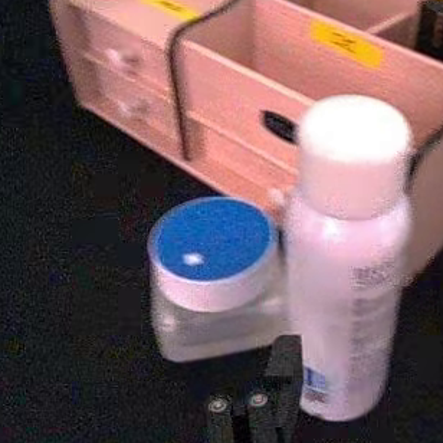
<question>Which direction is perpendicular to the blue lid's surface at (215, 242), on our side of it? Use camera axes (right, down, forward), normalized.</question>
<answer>(-0.11, -0.73, -0.67)</answer>
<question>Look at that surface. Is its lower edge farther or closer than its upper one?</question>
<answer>closer</answer>
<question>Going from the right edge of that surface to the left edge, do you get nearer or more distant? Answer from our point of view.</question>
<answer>more distant</answer>
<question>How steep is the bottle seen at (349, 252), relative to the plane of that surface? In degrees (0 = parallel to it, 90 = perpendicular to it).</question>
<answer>85°</answer>
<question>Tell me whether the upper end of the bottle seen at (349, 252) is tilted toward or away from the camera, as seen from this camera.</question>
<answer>toward</answer>
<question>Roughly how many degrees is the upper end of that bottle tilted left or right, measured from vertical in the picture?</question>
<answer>right by 2°</answer>
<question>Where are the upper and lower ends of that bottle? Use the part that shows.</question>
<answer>(354, 95) and (345, 420)</answer>
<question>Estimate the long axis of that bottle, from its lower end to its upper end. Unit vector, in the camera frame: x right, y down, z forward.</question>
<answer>(-0.11, -0.78, -0.61)</answer>
